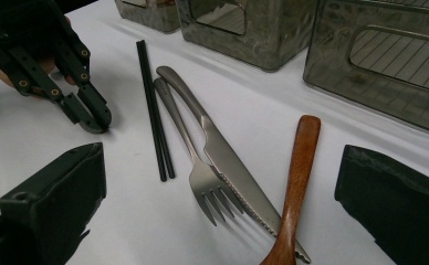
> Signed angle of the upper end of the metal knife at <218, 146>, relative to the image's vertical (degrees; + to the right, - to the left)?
-32
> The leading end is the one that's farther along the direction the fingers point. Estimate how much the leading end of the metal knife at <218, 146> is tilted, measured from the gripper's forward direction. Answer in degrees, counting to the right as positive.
-23
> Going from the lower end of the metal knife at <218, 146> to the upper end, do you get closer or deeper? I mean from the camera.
Deeper
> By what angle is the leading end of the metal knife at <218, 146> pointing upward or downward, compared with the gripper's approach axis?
Up by 26 degrees
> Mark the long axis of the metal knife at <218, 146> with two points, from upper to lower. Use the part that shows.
<165, 62> and <274, 236>
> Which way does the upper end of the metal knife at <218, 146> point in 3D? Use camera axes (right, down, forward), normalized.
(-0.41, -0.64, 0.64)
